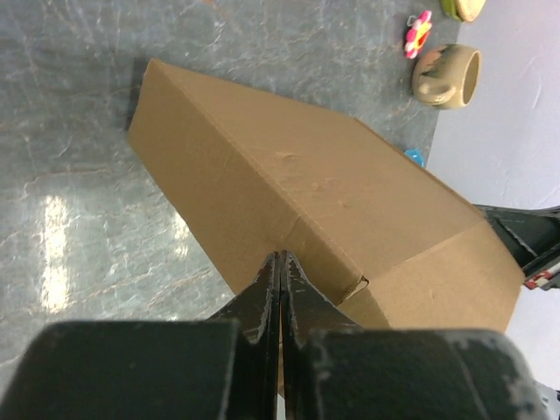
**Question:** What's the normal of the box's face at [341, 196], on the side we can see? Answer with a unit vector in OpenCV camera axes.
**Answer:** x=0.47, y=-0.75, z=-0.47

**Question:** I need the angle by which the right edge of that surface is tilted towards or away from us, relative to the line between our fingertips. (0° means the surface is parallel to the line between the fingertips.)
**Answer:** 29 degrees away

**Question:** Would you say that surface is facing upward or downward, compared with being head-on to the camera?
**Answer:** up

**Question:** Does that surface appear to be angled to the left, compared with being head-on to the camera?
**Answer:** nope

